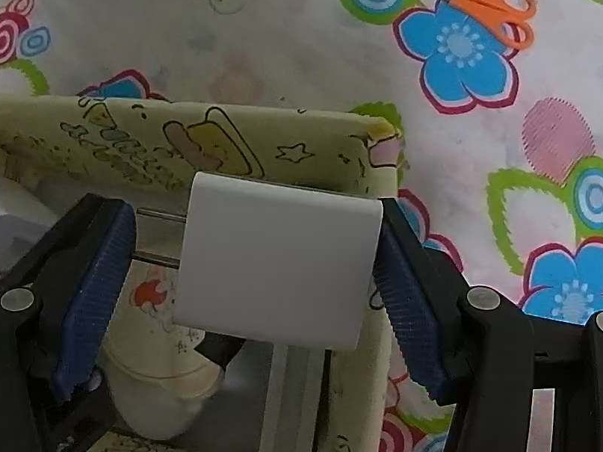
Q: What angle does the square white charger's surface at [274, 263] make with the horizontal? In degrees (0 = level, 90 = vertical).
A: 15 deg
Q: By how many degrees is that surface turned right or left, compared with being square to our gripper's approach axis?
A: left by 5 deg
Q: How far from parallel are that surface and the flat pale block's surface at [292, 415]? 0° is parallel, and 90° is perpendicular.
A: 15 deg
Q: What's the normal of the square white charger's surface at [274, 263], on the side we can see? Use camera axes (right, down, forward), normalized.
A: x=0.04, y=0.06, z=-1.00
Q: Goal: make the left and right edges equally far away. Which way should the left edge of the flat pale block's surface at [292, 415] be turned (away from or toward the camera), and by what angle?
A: turn it toward the camera by 4 deg
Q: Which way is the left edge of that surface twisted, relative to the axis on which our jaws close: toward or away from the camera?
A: away
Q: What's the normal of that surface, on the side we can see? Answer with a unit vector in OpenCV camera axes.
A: x=-0.05, y=-0.20, z=-0.98
